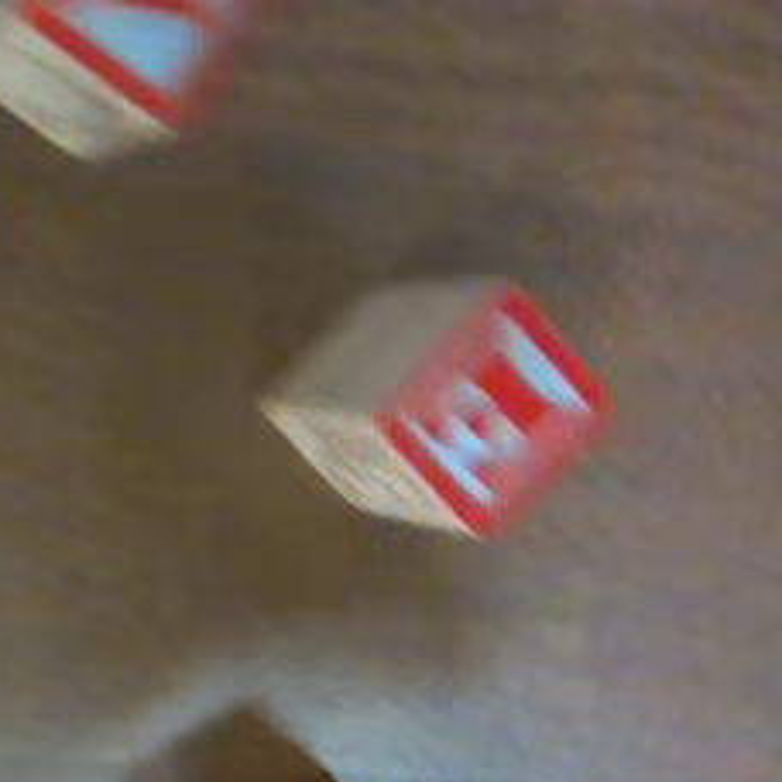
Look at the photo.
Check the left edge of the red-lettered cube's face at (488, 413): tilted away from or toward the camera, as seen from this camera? Toward.
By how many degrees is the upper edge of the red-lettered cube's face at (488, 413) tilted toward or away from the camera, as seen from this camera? Toward by 8 degrees.
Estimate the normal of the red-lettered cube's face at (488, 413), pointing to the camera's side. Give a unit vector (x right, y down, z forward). [0.59, 0.08, -0.81]
